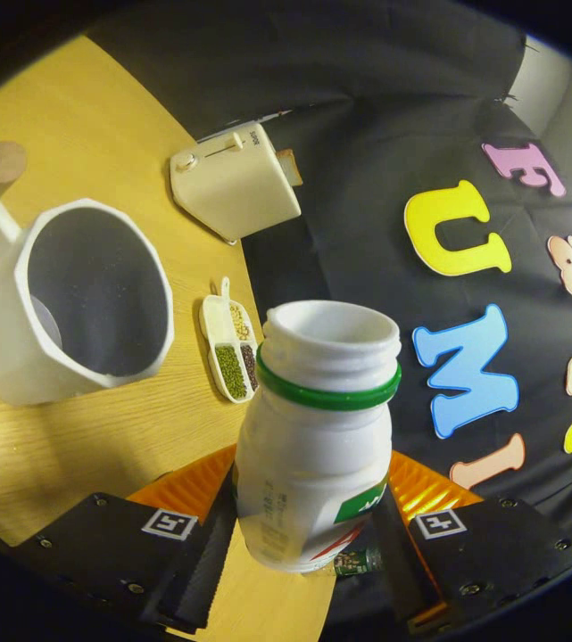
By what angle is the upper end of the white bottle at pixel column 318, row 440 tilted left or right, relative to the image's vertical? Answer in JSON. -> {"direction": "right", "degrees": 12}
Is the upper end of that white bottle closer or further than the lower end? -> Closer.
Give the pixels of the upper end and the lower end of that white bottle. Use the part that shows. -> column 343, row 302 and column 288, row 572
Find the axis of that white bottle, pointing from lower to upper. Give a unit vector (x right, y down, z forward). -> x=0.12, y=-0.99, z=-0.12
